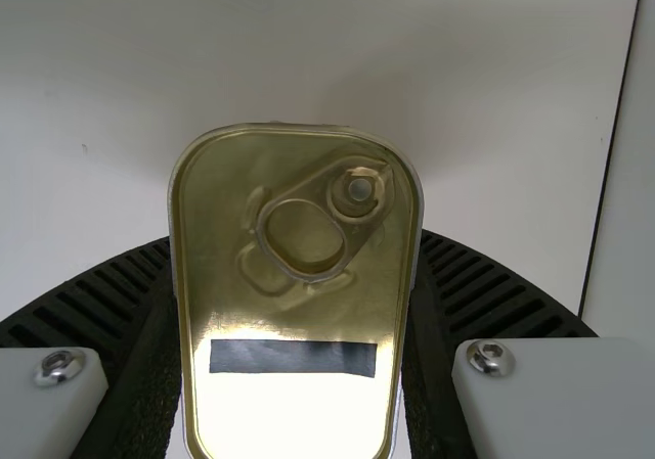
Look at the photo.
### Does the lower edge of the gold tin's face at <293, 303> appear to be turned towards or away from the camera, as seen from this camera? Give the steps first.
Normal (right, down, forward): (0.02, 0.22, -0.98)
Result: away from the camera

